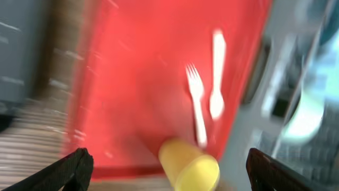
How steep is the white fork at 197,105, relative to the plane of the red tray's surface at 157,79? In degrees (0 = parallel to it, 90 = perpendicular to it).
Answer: 1°
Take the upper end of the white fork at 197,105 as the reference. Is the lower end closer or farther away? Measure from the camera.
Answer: farther away
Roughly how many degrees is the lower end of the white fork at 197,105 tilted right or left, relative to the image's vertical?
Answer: 6° right
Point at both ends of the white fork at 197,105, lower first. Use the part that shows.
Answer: 202,147 and 193,63
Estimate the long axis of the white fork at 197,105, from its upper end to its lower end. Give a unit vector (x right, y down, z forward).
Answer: x=0.16, y=0.93, z=0.33
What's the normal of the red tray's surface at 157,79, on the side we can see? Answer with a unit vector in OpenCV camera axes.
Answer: x=0.44, y=0.23, z=-0.87
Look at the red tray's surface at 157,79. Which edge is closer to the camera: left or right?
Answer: left
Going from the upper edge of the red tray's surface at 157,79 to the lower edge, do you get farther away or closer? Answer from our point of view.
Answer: farther away
